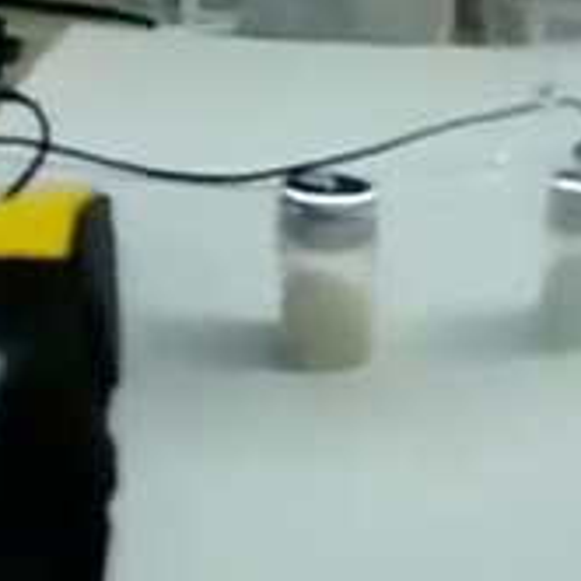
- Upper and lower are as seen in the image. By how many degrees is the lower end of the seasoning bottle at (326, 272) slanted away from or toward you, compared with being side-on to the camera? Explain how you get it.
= Ends: lower (326, 371); upper (329, 172)
Axis, upper to lower (right, down, forward): x=-0.02, y=0.89, z=0.45
Result: 26 degrees away from me
